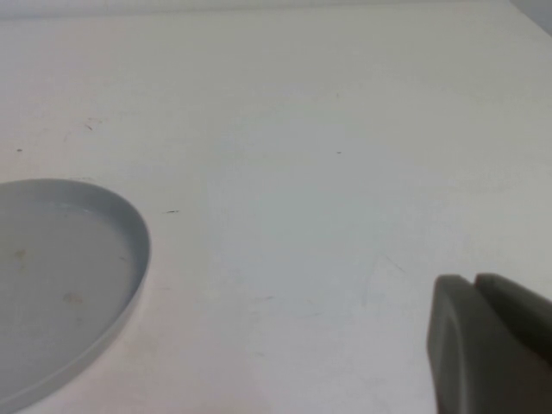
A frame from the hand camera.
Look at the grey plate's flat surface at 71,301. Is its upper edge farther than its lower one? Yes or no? yes
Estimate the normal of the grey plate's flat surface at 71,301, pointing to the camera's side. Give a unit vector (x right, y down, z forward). [-0.04, -0.77, -0.64]
